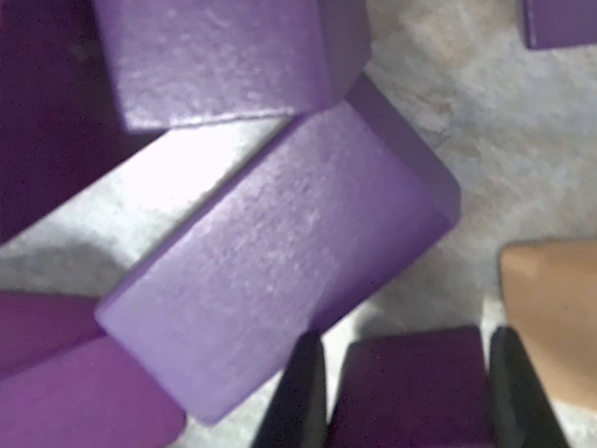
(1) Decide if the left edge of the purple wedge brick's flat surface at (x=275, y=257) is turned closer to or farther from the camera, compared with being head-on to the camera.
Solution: farther
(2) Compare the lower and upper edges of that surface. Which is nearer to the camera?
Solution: upper
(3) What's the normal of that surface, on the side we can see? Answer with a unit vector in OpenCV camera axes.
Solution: x=-0.26, y=0.47, z=-0.84
